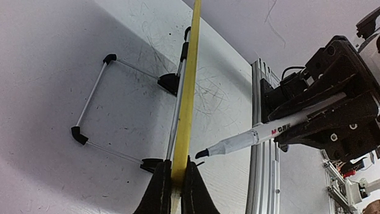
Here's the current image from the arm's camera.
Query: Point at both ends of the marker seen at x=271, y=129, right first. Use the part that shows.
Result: x=344, y=93 and x=195, y=156
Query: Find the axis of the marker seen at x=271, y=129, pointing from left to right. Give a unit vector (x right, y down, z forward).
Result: [0.96, -0.26, 0.14]
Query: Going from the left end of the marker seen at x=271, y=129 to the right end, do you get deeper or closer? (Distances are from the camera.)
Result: Deeper.
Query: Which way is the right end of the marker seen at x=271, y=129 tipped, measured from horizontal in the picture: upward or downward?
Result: Up.
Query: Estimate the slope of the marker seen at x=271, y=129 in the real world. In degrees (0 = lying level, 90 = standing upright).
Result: 39°.
